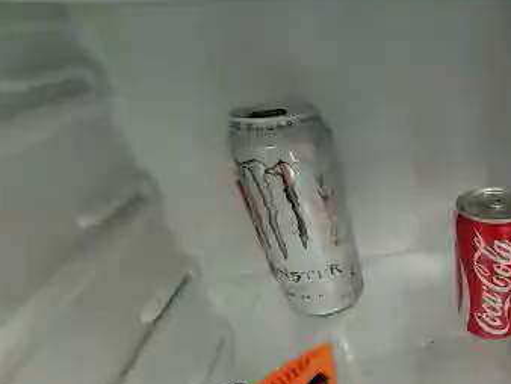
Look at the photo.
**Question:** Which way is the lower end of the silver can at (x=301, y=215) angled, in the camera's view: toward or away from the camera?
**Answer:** Away

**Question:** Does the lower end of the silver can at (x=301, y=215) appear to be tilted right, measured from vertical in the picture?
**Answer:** Yes

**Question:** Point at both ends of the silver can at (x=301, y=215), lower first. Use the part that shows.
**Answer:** (x=328, y=314) and (x=272, y=104)

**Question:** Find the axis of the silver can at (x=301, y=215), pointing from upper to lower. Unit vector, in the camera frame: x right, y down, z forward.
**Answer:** [0.23, 0.93, 0.29]

